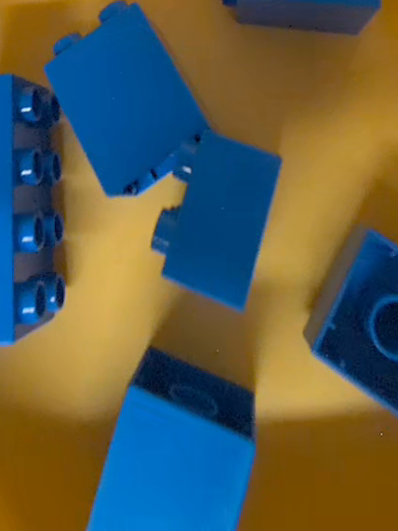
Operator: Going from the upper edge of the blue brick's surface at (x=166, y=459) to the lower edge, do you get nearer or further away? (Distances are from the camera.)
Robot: further away
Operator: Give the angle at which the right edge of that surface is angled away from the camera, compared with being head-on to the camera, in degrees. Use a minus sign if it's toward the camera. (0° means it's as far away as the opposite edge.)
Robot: -8
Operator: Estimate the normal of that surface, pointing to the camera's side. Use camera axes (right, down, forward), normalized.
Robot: (-0.08, 0.13, -0.99)
